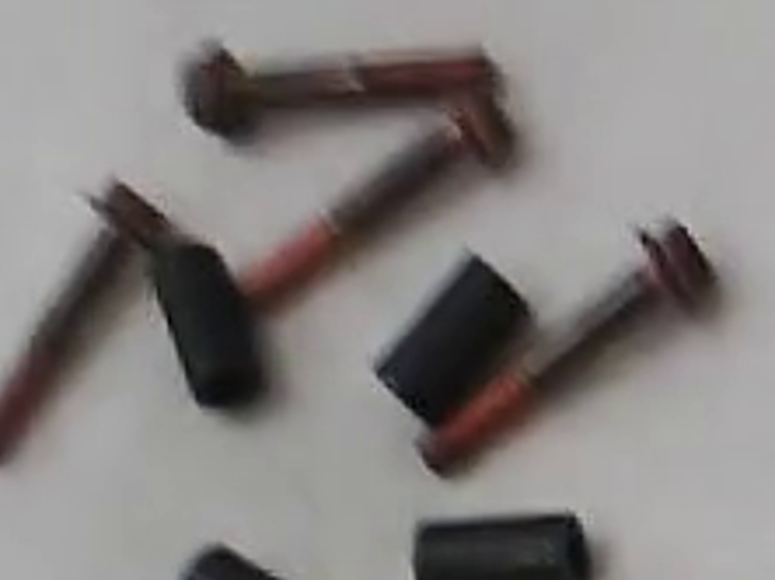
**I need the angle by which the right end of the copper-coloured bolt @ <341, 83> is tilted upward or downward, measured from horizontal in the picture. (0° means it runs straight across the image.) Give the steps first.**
Ends: right <497, 66>; left <184, 99>
Result: 6° up

